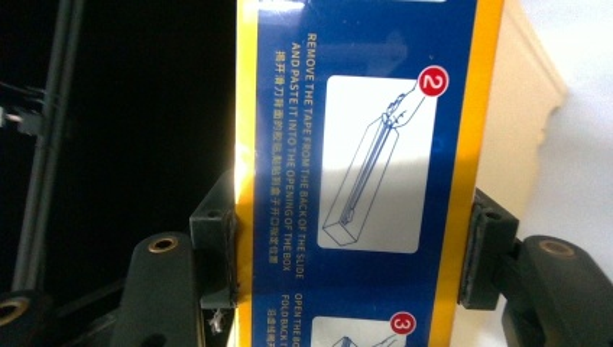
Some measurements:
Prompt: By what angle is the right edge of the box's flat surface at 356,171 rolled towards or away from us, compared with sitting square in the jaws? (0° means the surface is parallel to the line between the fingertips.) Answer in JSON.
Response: {"direction": "towards", "degrees": 3}

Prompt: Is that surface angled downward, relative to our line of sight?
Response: Yes.

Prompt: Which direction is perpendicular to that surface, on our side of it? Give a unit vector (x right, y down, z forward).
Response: x=-0.04, y=0.18, z=-0.98

